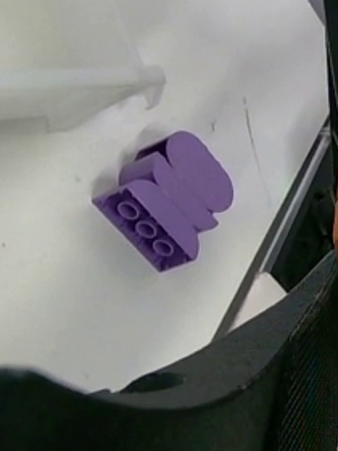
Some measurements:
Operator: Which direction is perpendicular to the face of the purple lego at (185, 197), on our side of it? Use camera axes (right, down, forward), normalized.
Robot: (0.67, -0.26, -0.70)
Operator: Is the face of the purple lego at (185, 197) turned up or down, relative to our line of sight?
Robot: up
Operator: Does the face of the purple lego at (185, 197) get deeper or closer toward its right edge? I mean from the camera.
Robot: deeper
